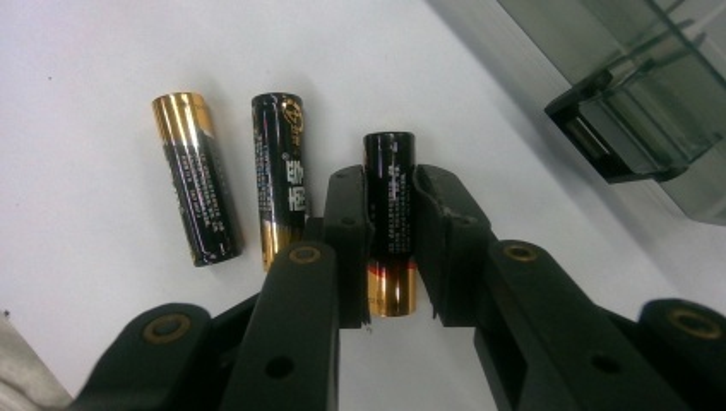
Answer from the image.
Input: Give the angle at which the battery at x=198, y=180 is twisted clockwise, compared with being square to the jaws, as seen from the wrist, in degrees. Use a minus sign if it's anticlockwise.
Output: -14
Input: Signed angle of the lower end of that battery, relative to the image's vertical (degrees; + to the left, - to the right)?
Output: -13
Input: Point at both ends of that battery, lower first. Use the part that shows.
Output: x=218, y=261 and x=178, y=92
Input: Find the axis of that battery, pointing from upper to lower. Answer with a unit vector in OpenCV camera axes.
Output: x=0.22, y=0.97, z=0.02
